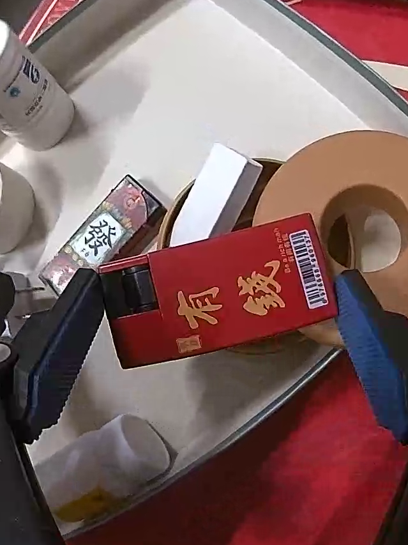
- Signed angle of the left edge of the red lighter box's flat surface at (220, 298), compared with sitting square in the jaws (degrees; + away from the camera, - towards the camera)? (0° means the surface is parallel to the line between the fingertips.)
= 2
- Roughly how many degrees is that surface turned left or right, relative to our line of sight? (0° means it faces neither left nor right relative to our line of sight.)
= left by 2 degrees
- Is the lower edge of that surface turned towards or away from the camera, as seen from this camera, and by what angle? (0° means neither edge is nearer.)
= towards the camera by 2 degrees
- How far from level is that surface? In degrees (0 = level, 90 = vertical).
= 4 degrees
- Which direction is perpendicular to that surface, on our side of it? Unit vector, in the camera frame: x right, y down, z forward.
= (-0.07, -0.11, -0.99)
